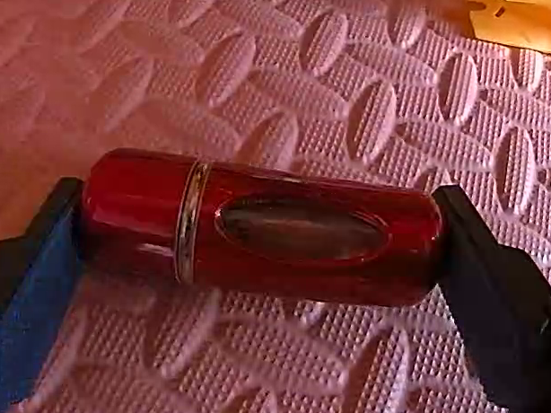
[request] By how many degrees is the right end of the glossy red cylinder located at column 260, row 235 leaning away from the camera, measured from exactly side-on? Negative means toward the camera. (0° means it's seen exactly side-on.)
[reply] -2
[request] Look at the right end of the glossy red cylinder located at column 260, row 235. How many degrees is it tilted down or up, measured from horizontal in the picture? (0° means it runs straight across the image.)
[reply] Down by 10 degrees
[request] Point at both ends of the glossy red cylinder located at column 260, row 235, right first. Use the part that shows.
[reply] column 441, row 258 and column 82, row 198
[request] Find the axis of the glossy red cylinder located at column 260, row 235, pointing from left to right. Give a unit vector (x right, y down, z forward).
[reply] [0.99, 0.16, -0.01]
